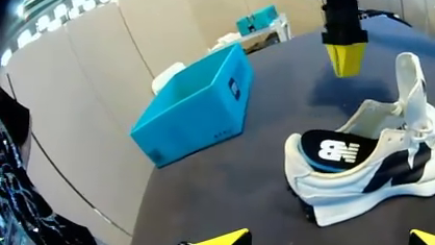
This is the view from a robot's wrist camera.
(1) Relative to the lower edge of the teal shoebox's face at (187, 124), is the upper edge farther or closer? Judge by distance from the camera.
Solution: Closer
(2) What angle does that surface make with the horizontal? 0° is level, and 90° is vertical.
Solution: 89°
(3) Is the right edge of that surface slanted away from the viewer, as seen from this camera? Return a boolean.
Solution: False
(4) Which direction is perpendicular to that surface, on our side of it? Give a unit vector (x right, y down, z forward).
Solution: x=-0.16, y=0.59, z=-0.79
